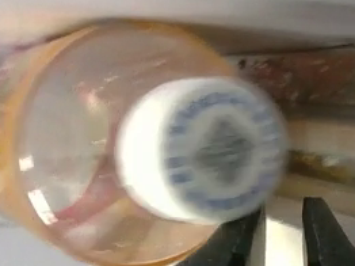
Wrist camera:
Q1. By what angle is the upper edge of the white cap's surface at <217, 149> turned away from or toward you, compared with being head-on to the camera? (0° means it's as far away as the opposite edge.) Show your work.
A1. Normal (right, down, forward): (0.25, -0.04, -0.97)
Result: Away by 1°.

